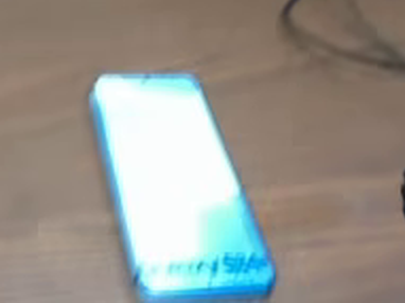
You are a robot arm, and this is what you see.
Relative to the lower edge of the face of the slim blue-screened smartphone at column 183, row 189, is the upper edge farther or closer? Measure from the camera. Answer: Farther
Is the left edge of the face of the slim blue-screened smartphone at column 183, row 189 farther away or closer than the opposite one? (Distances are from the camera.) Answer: Closer
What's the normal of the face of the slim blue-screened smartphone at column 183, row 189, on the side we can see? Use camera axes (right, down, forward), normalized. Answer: x=0.22, y=-0.67, z=-0.71
